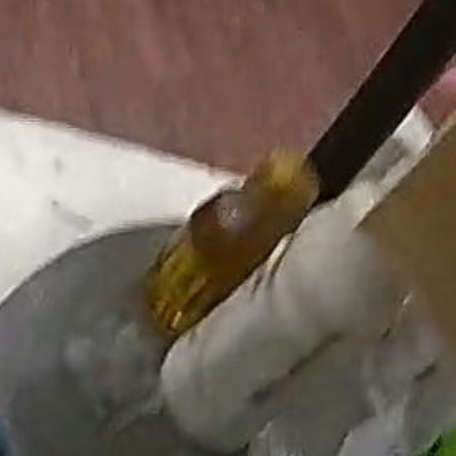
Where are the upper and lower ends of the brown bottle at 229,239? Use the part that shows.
306,159 and 149,317
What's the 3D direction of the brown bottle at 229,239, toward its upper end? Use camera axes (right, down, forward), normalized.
[0.64, -0.61, -0.47]
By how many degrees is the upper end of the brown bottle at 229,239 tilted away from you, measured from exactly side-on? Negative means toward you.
-29
